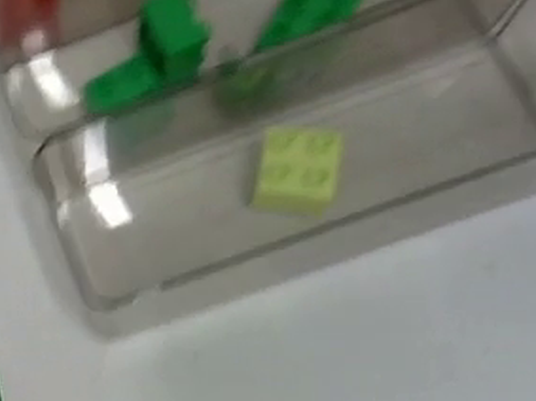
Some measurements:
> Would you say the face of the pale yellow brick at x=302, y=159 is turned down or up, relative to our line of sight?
Up.
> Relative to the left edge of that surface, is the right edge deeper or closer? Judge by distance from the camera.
Deeper.
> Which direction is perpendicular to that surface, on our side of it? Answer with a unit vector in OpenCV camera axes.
(0.14, -0.40, -0.91)
